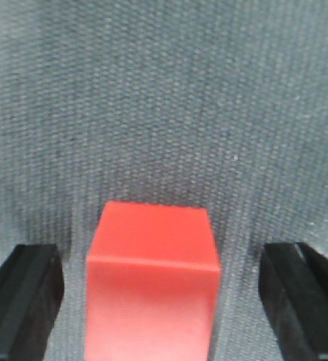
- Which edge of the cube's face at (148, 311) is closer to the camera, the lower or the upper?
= upper
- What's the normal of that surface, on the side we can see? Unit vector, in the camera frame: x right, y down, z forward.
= (0.00, 0.36, -0.93)
